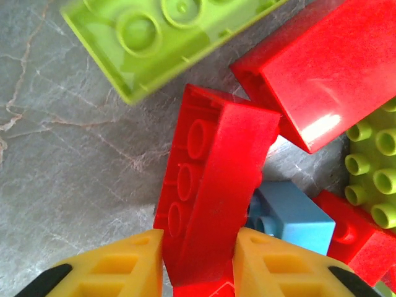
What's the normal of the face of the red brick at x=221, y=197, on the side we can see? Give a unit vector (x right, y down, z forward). [0.23, 0.33, -0.92]
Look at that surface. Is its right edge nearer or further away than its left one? Further away.
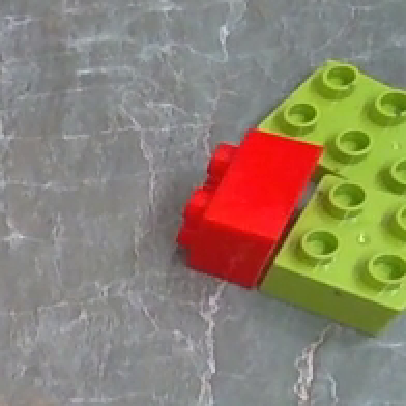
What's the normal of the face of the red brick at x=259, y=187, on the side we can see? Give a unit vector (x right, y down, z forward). [0.10, -0.47, -0.88]
